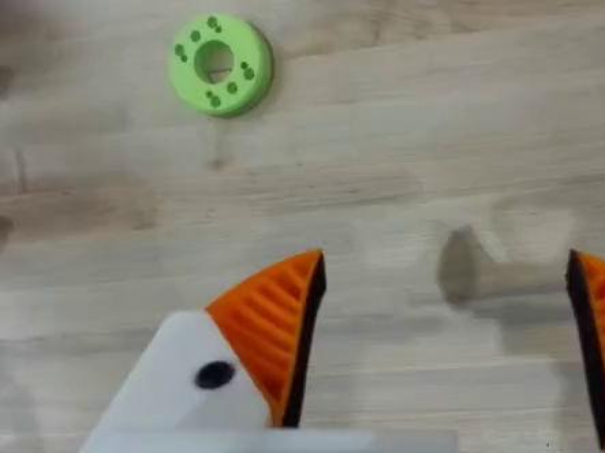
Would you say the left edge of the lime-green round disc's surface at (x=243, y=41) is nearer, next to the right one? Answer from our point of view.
No
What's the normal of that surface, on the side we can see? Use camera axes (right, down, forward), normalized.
[-0.40, -0.01, -0.91]
